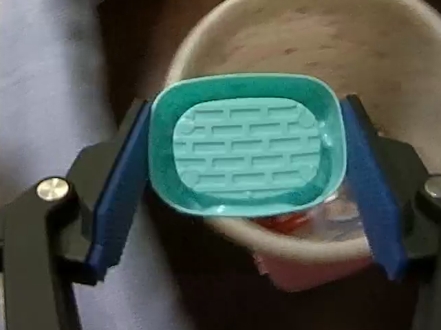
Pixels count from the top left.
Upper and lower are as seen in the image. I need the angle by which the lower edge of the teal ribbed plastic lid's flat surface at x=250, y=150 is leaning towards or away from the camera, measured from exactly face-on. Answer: towards by 12 degrees
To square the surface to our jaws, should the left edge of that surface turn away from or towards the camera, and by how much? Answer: turn it away from the camera by 3 degrees
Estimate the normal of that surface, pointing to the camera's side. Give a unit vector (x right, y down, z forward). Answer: (-0.01, -0.16, -0.99)
